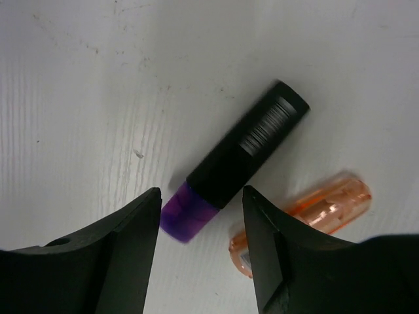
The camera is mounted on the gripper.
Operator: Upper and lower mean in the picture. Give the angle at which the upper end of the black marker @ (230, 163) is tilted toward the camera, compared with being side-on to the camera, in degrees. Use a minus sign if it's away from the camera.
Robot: 7
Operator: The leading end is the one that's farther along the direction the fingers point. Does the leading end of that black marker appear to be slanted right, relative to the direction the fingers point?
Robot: yep
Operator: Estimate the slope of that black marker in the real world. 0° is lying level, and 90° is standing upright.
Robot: 7 degrees
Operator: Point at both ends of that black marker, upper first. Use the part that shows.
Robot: (293, 90) and (169, 235)
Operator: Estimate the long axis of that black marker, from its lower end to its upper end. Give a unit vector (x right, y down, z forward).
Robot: (0.63, -0.76, -0.15)
